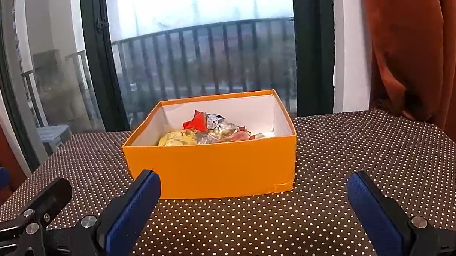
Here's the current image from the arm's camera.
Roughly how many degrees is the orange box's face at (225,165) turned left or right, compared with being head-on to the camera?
3 degrees left

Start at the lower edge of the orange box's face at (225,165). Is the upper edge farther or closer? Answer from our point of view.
closer

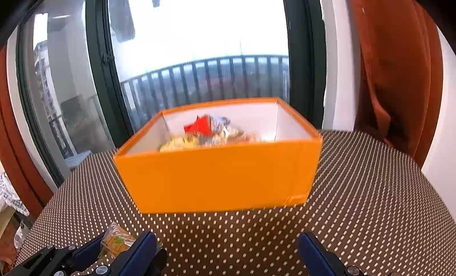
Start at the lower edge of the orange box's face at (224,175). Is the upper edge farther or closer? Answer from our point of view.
closer

